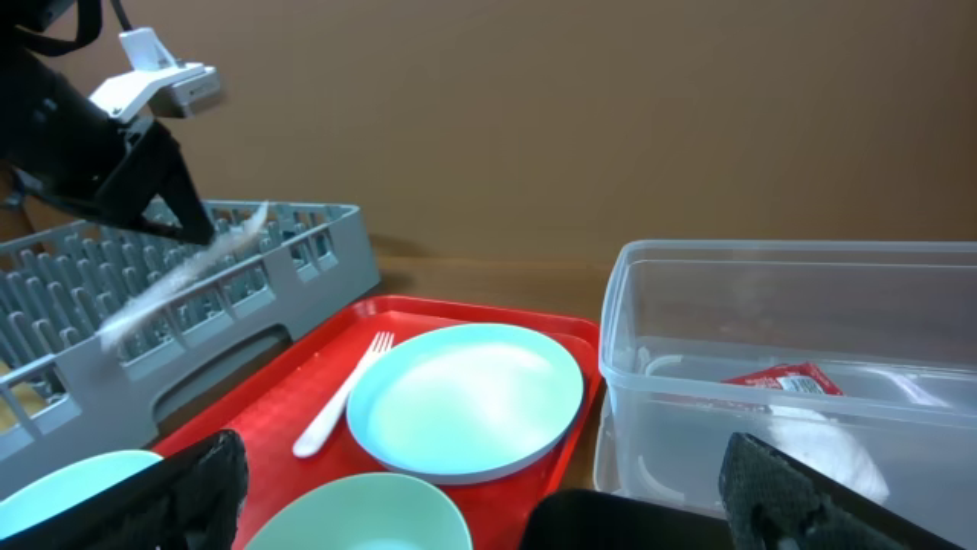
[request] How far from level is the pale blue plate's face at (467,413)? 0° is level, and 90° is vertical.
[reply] 1°
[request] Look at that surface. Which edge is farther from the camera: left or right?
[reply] left
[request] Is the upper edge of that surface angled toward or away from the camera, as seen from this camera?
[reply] away
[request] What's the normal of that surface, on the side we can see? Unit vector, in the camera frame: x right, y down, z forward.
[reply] (-0.12, -0.90, -0.42)
